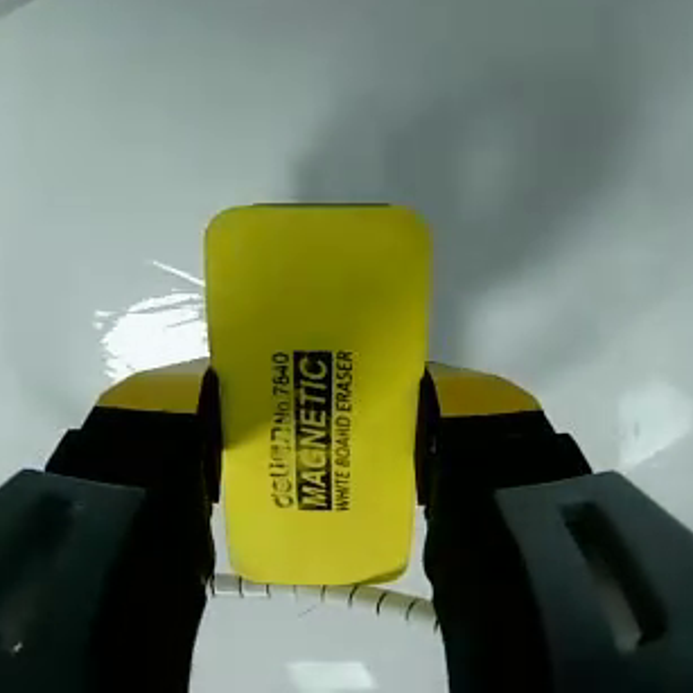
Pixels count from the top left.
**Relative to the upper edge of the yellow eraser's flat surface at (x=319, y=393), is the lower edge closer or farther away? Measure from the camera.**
farther away

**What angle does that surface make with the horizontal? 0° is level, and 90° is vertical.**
6°

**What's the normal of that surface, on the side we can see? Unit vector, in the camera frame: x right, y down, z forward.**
x=0.03, y=0.26, z=-0.97

